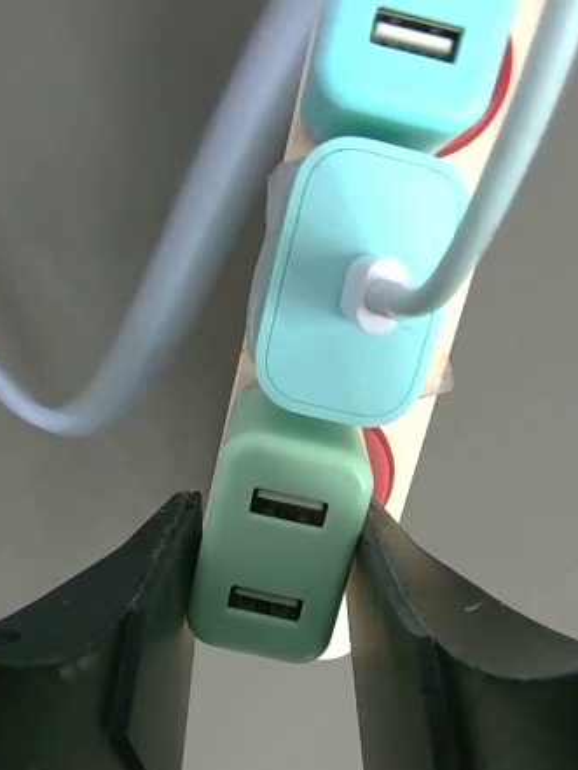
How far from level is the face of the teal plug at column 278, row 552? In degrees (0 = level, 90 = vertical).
10 degrees.
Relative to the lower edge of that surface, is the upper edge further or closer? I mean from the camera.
Closer.
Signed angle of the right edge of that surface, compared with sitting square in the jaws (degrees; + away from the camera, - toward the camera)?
1
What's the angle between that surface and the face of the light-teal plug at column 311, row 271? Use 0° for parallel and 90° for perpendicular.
2 degrees.
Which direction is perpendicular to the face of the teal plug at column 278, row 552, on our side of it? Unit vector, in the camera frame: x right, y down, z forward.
x=0.03, y=0.26, z=-0.96
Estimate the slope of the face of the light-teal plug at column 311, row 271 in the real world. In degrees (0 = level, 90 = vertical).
9 degrees.
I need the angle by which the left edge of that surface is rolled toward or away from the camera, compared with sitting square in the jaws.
Toward by 2 degrees.
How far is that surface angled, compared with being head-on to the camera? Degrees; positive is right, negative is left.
5
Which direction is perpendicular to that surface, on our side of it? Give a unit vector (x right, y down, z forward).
x=0.05, y=0.24, z=-0.97
